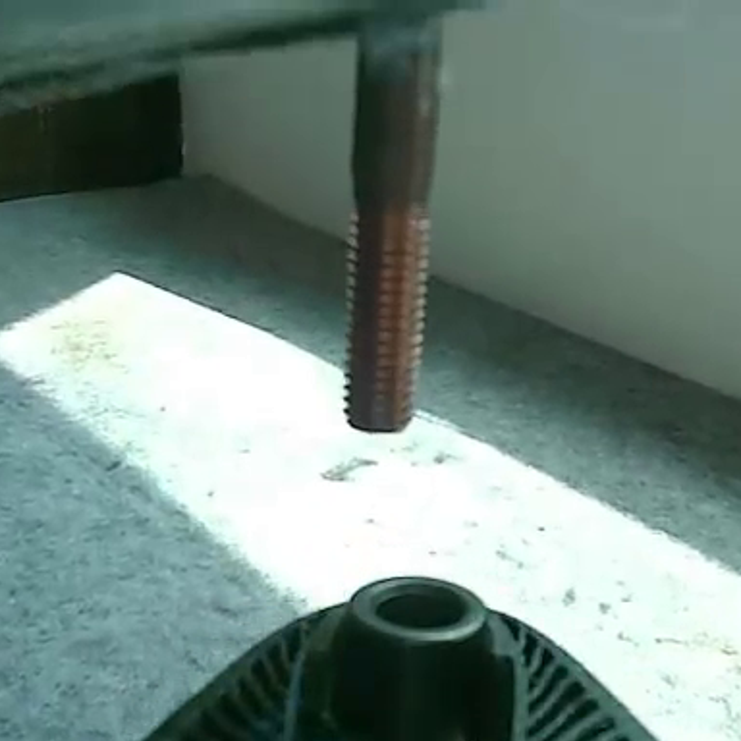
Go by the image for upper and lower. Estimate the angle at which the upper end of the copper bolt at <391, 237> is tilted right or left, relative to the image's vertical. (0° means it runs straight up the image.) 3 degrees right.
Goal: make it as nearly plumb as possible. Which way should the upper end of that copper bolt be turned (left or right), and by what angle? Turn it 1 degree right.
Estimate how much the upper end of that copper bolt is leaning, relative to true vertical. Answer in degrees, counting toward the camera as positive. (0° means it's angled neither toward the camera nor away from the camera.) -1
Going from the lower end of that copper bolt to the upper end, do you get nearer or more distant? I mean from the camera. Nearer.
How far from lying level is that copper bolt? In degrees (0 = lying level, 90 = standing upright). 88 degrees.
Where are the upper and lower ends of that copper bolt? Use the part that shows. <403, 19> and <380, 432>
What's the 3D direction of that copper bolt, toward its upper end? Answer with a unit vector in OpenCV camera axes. (0.05, -0.90, -0.43)
